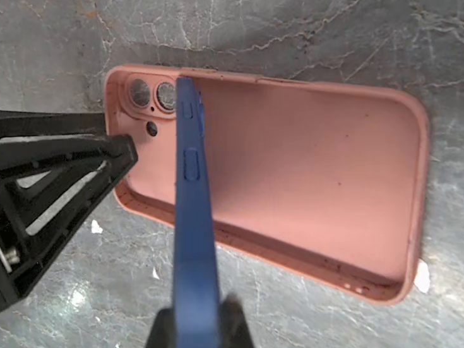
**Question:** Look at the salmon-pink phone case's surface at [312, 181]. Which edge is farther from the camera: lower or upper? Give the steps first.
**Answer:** Normal (right, down, forward): (-0.52, 0.29, -0.80)
Result: The lower edge

